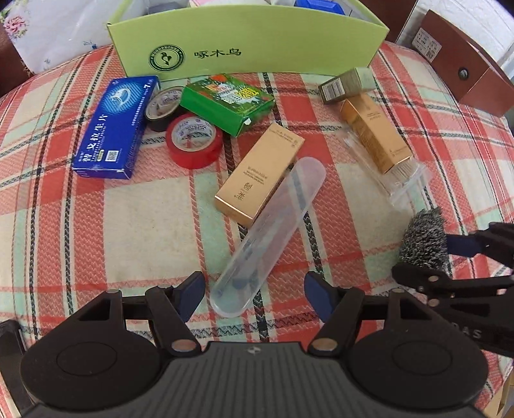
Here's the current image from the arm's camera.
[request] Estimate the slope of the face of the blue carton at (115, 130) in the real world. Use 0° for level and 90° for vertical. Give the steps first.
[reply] Normal (right, down, forward): (0.13, -0.29, -0.95)
Up: (0.12, -0.32, -0.94)
Result: 2°.
